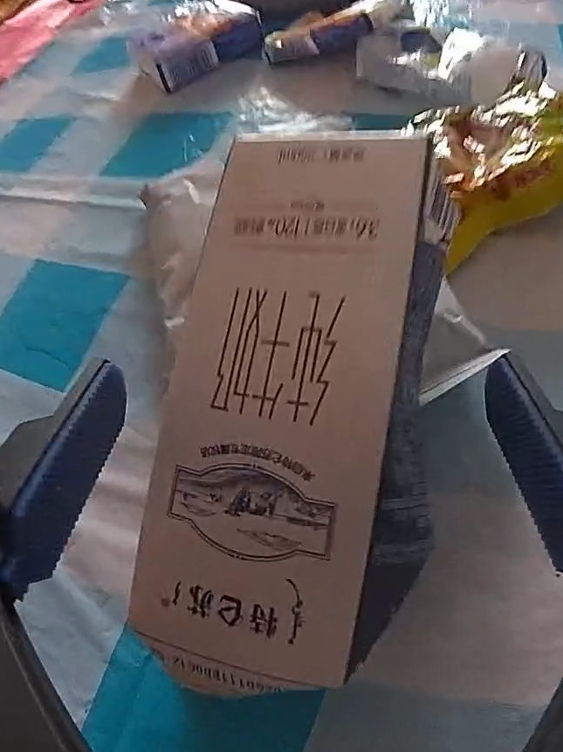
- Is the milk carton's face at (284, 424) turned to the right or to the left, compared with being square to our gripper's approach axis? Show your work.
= Normal (right, down, forward): x=-0.39, y=-0.13, z=-0.91
Fingers: x=0.05, y=-0.52, z=0.86
Result: Left.
